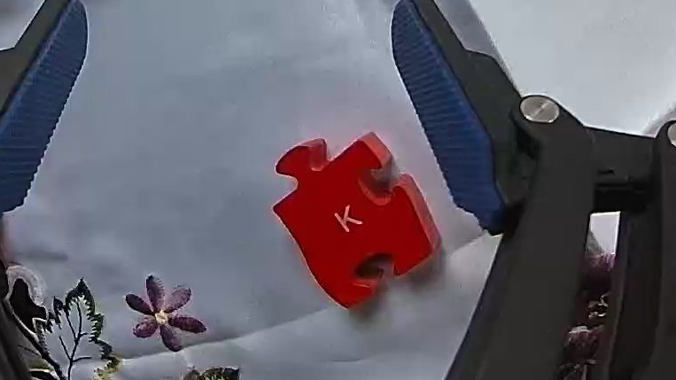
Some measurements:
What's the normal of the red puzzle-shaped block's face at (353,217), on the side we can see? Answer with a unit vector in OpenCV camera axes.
(-0.25, 0.19, -0.95)
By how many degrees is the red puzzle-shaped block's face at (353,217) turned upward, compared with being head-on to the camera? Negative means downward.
-14
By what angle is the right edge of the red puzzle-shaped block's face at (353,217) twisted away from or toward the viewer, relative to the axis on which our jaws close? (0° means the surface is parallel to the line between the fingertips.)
25 degrees toward the viewer.
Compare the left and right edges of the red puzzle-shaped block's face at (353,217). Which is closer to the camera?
The right edge.
